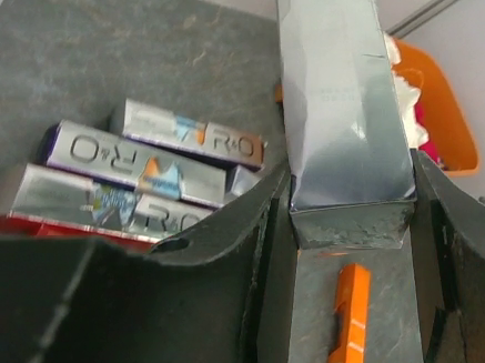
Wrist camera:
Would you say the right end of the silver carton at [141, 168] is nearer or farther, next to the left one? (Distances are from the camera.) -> Farther
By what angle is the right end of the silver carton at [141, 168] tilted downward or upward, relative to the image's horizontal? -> 16 degrees down
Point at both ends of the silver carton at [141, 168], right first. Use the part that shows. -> [226, 193] and [43, 140]
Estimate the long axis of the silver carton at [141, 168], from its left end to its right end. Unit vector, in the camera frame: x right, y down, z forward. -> [0.82, 0.28, 0.51]
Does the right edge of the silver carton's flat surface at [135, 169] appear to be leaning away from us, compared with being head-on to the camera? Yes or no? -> Yes
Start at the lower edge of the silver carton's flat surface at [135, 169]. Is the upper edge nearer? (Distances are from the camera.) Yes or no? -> No
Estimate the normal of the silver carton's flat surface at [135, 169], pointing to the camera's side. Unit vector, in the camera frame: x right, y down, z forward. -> [0.58, -0.35, -0.74]
